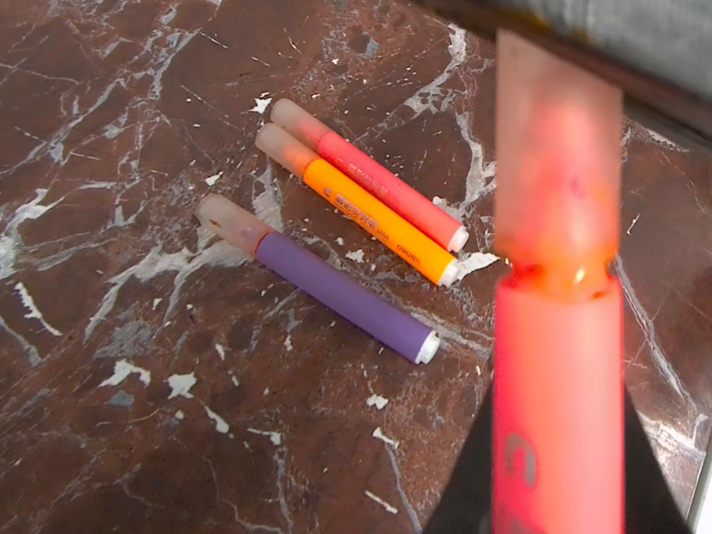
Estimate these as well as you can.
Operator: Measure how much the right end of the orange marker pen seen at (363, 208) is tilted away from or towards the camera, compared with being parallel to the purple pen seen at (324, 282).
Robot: 2 degrees towards
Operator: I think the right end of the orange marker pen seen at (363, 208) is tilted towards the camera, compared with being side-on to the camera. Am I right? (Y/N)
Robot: Y
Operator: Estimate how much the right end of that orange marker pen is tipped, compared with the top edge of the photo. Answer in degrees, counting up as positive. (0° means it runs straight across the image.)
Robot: -38
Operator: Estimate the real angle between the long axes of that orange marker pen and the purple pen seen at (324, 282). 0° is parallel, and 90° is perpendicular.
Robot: 5 degrees
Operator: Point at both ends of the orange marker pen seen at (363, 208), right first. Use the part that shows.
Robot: (456, 281) and (261, 128)
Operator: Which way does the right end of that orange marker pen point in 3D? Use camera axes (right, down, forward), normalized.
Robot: [0.74, 0.60, -0.30]
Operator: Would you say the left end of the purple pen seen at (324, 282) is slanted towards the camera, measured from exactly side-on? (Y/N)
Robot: N
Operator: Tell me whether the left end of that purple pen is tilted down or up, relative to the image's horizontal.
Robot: up
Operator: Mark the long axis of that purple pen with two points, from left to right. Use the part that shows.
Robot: (202, 201) and (434, 355)
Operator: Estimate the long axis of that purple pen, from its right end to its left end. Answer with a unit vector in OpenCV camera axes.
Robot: [-0.80, -0.54, 0.28]
